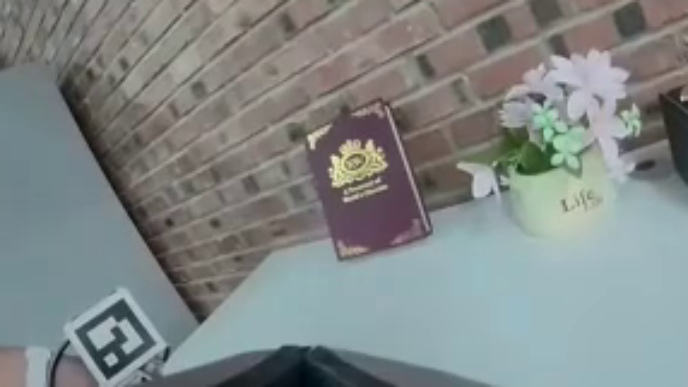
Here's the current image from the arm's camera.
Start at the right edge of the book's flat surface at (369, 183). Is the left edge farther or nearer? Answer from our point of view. farther
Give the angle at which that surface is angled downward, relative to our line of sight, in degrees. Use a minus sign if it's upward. 0
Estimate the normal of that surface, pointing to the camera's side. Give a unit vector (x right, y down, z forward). [-0.47, 0.03, -0.88]
